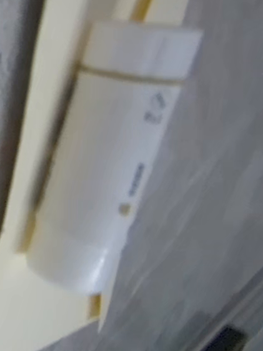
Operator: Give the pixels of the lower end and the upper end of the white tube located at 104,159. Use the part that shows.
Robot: 63,287 and 149,24
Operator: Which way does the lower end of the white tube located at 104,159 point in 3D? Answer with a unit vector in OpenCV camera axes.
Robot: [-0.28, 0.93, 0.26]
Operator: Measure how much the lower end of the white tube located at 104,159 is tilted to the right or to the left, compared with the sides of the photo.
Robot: to the left by 18°
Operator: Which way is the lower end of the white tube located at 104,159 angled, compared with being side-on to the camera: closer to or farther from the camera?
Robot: farther from the camera
